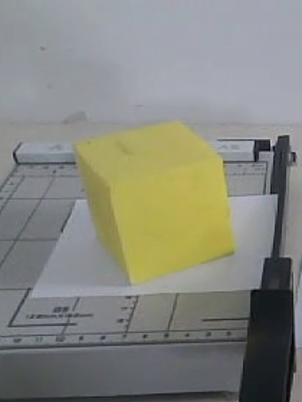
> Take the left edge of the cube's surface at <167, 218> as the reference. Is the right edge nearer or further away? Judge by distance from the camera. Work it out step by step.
Normal (right, down, forward): x=0.34, y=0.41, z=-0.85
Result: further away
